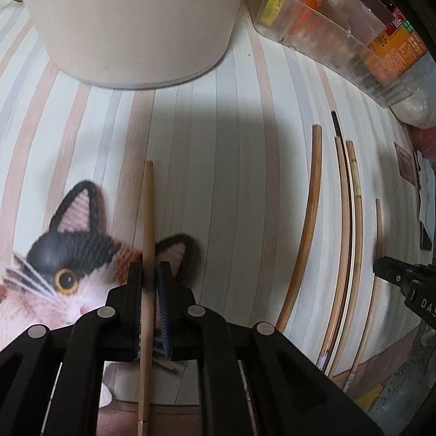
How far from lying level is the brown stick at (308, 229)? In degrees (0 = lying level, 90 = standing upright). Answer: 0 deg
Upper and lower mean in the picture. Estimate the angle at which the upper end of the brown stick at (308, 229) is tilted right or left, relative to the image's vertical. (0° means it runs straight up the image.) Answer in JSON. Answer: {"direction": "right", "degrees": 11}
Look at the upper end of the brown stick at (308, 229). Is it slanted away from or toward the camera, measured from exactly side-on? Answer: away
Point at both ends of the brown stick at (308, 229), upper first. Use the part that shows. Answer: (316, 124) and (277, 330)
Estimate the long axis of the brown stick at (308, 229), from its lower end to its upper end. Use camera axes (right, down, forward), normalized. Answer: x=0.27, y=-0.95, z=0.16
